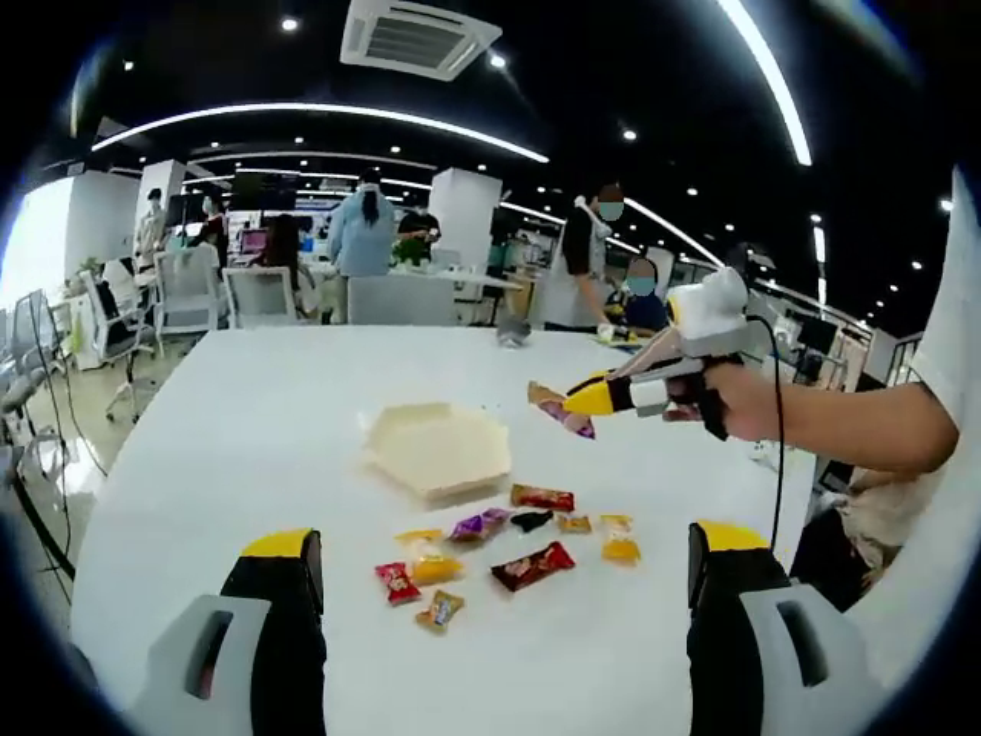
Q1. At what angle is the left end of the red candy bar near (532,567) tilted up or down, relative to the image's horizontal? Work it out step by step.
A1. Ends: left (495,582); right (569,551)
Result: 23° down.

